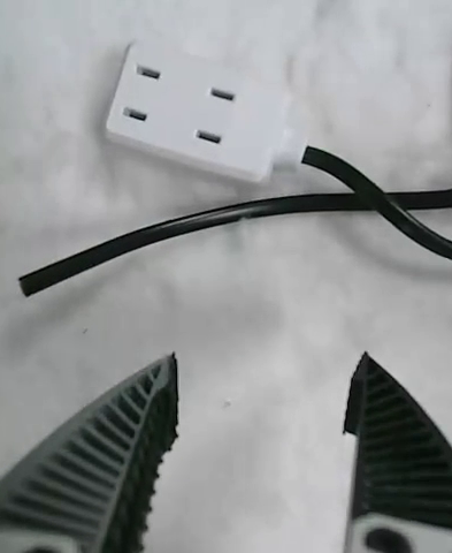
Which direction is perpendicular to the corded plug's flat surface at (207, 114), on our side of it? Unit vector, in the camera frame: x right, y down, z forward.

[-0.09, 0.06, -0.99]

